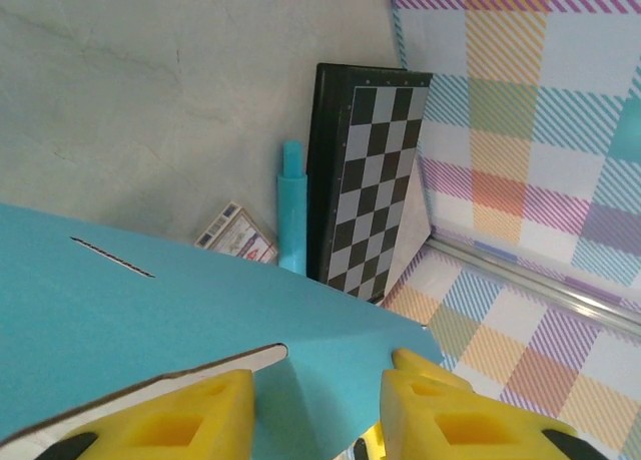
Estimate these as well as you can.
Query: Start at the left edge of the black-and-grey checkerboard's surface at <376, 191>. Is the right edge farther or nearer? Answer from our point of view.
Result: farther
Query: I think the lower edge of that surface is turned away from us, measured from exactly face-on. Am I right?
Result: yep
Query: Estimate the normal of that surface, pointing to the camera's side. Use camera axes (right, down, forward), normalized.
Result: [0.73, 0.36, -0.58]
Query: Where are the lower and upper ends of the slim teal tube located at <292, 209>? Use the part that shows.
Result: <293, 275> and <291, 141>
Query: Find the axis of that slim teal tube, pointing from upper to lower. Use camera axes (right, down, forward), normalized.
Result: [-0.02, 0.91, 0.40]
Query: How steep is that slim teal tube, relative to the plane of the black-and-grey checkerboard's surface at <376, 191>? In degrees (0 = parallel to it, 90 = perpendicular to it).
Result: 5 degrees
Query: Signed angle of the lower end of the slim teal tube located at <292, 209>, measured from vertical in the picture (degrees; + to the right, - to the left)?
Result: 1
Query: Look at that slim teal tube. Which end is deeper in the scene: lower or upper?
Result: lower
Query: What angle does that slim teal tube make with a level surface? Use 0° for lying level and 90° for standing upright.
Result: 5 degrees
